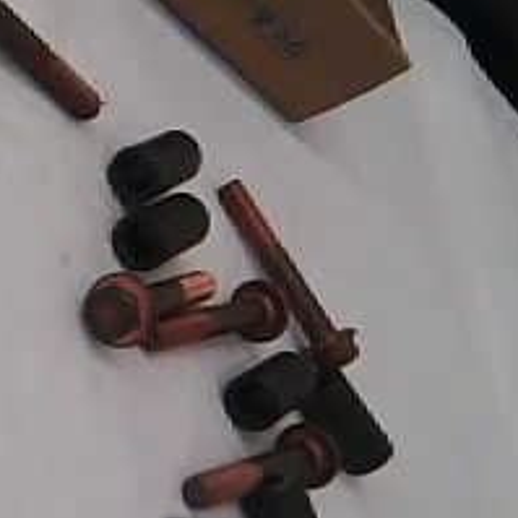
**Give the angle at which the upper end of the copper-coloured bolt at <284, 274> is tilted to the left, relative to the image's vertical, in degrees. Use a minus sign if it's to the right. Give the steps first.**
Ends: upper <226, 185>; lower <345, 366>
Result: 33

